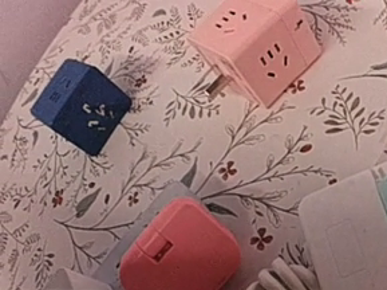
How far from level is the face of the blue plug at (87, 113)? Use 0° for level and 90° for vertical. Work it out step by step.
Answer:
Normal (right, down, forward): x=0.60, y=0.30, z=-0.74
Up: x=-0.56, y=-0.50, z=-0.66
Result: 90 degrees
